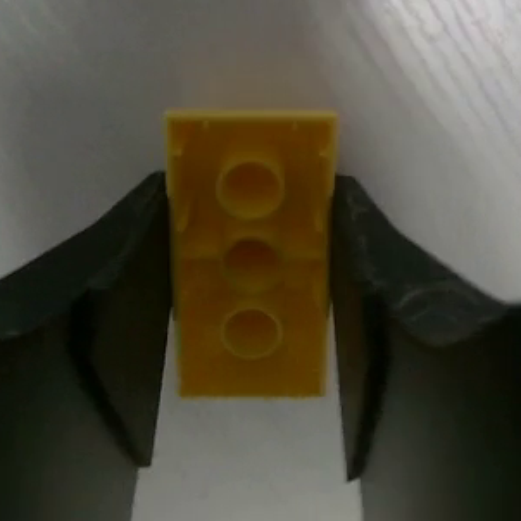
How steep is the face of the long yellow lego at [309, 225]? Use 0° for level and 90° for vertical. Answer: 8 deg.
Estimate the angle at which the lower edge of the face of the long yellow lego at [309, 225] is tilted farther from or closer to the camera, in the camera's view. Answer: 20 deg farther.
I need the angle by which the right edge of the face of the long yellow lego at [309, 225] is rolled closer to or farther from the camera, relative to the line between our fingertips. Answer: 4 deg farther.
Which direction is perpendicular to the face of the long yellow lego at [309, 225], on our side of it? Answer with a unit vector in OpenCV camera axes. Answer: (0.03, 0.39, -0.92)
